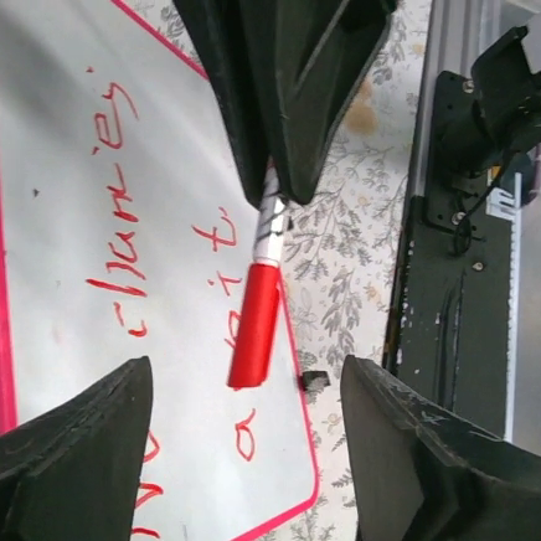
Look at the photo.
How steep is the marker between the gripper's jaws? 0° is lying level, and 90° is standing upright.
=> 9 degrees
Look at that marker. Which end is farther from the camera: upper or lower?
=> upper
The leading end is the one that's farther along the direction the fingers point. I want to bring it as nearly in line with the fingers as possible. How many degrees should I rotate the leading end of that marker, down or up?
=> turn it 31 degrees down
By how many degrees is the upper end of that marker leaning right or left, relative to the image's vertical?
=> 8 degrees right
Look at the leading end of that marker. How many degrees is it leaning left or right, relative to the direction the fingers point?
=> 9 degrees right
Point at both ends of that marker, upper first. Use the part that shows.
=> [280, 165] and [247, 390]
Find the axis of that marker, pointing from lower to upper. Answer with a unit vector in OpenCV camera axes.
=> x=0.14, y=-0.96, z=0.22
